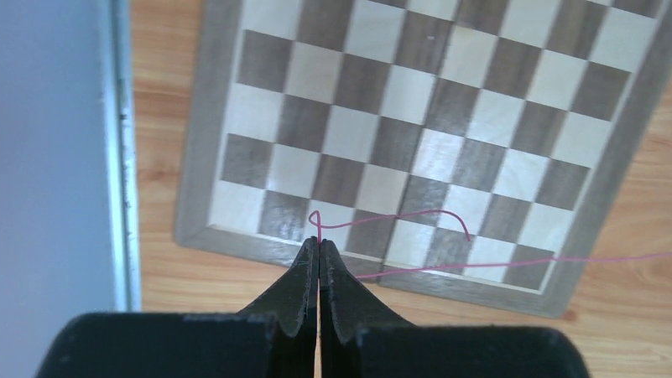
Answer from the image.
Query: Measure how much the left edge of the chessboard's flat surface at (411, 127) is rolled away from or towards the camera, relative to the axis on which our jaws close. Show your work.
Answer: Normal (right, down, forward): (0.06, 0.23, -0.97)
Line between the fingertips: (1.00, 0.01, 0.05)
Result: towards the camera by 1 degree
